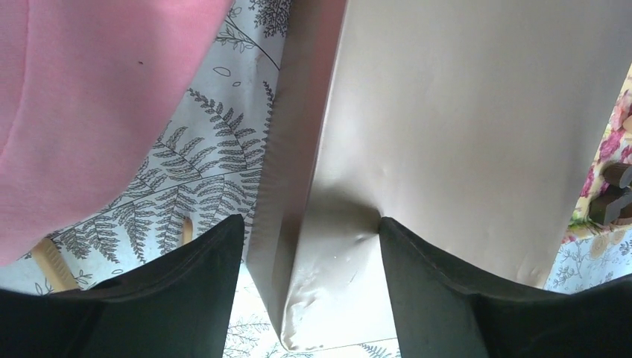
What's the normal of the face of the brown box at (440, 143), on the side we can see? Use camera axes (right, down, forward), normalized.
x=0.39, y=0.27, z=-0.88

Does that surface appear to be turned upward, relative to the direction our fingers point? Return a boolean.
True

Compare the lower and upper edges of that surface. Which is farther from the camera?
Lower

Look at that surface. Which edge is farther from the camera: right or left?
Right

